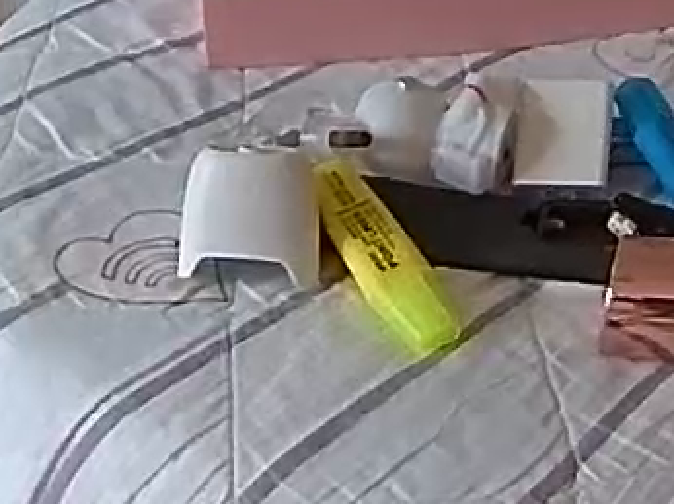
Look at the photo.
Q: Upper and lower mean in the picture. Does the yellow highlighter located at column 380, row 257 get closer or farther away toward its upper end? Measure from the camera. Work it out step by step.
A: Ends: upper column 319, row 162; lower column 441, row 351
Axis, lower to upper (right, down, forward): (-0.39, -0.69, 0.61)
Result: farther away
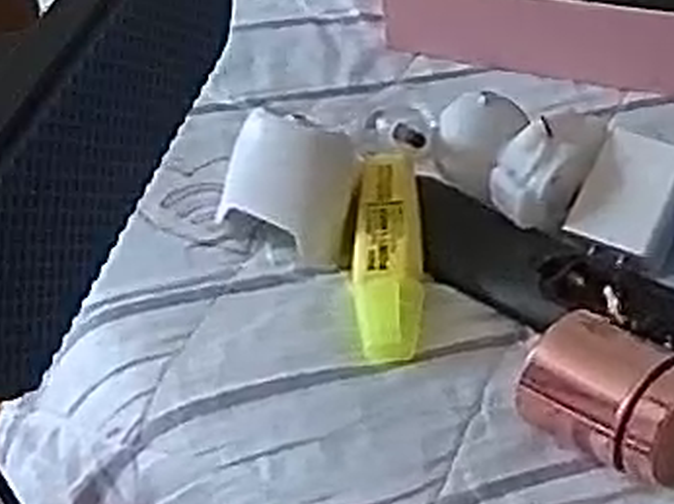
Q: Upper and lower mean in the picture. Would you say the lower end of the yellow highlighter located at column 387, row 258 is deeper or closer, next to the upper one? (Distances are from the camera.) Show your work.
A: Ends: lower column 389, row 365; upper column 387, row 149
Axis, upper to lower (right, down, forward): (-0.05, 0.74, -0.68)
Result: closer
